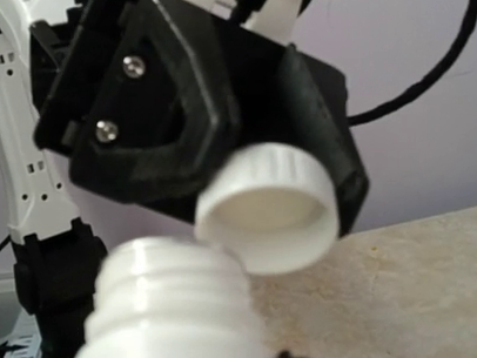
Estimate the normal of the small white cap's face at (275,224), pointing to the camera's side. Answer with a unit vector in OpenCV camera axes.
[0.08, 0.74, -0.67]
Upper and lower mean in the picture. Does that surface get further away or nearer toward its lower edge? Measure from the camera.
Further away
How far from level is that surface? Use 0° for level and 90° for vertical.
63°
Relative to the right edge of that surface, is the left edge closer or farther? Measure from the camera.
Closer
